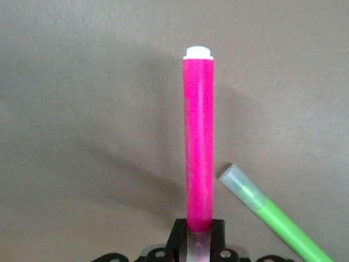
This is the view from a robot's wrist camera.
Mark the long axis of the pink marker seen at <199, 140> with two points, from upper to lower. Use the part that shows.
<197, 46> and <200, 232>
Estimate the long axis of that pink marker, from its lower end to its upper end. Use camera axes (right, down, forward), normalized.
x=-0.04, y=-0.97, z=-0.25
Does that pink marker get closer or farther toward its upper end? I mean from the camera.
Closer.
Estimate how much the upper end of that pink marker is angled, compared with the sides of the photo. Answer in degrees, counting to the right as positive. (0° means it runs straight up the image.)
-1
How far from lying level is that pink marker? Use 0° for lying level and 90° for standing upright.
9 degrees.
